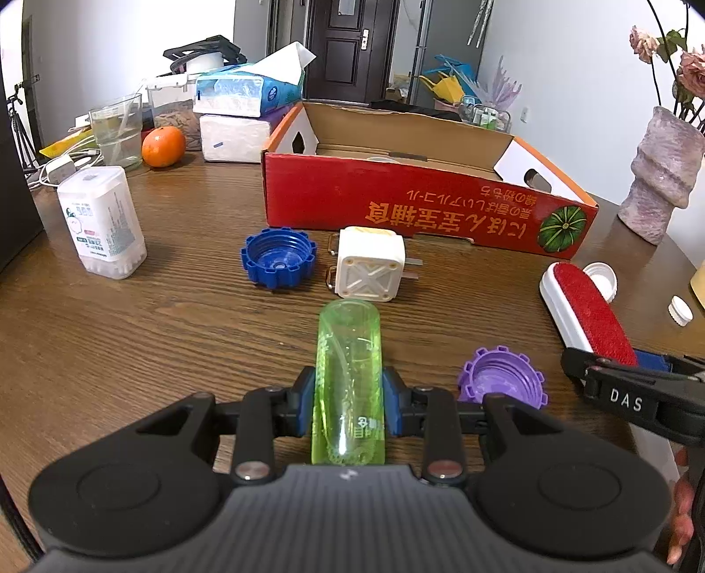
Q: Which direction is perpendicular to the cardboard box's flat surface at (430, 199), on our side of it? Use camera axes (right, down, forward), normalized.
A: (0.01, 0.71, -0.71)
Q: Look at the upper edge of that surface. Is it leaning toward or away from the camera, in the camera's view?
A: toward the camera
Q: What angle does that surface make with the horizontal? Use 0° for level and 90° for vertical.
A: 88°
